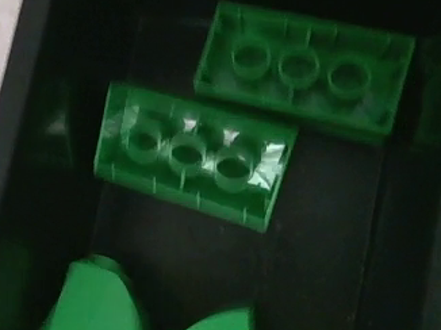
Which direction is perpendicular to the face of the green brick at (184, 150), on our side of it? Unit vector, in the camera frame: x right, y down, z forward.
[-0.04, -0.13, -0.99]
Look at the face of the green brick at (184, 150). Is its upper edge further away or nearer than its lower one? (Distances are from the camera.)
further away
